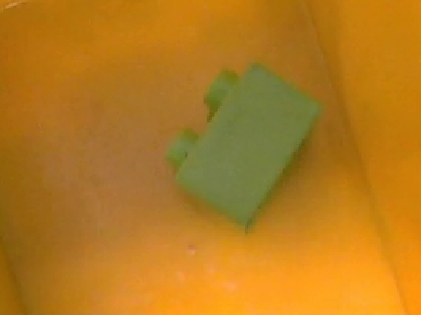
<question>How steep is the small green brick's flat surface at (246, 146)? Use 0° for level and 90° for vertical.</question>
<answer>2 deg.</answer>
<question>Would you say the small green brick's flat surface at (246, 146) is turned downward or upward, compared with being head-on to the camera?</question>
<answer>Up.</answer>
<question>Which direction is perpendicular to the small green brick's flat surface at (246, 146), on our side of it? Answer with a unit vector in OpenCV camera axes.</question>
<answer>(-0.01, -0.19, -0.98)</answer>
